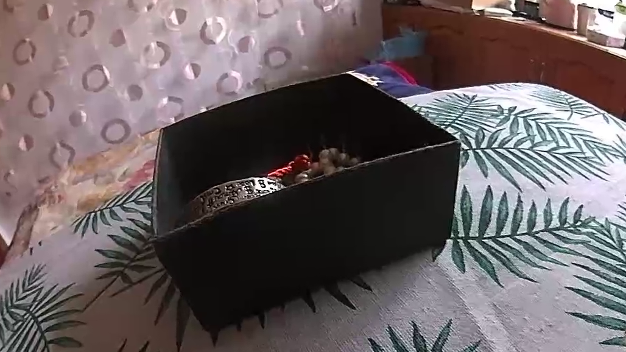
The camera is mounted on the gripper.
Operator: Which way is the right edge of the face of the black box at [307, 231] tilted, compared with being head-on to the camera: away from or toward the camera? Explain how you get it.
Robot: Normal (right, down, forward): (0.32, 0.45, -0.83)
Result: away
